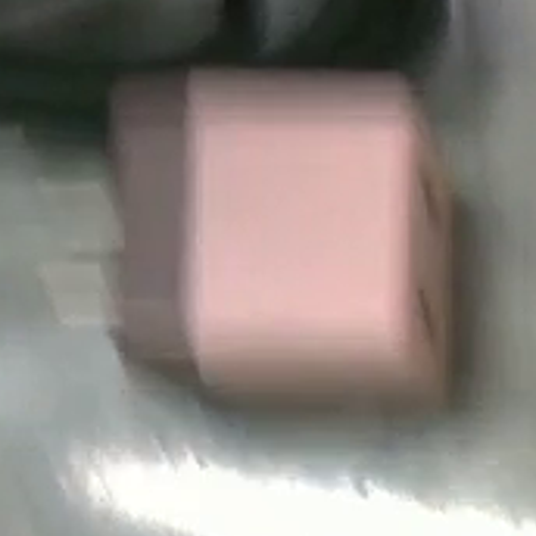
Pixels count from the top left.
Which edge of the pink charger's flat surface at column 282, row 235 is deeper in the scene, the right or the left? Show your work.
Normal (right, down, forward): [-0.34, -0.37, -0.87]
Result: The left edge.
